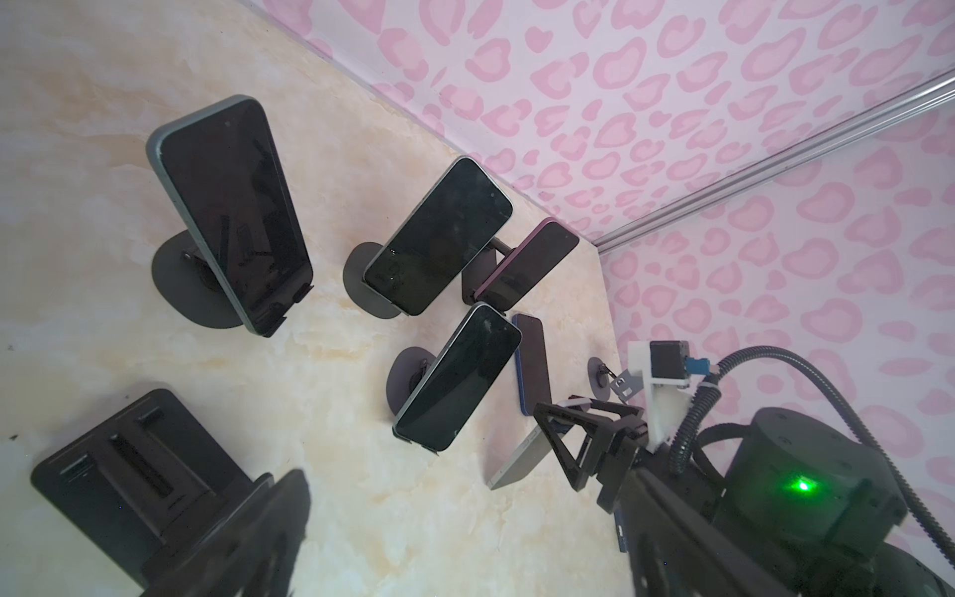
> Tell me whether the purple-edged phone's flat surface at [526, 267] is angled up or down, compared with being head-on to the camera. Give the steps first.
Normal (right, down, forward): [0.29, 0.75, -0.59]
Result: down
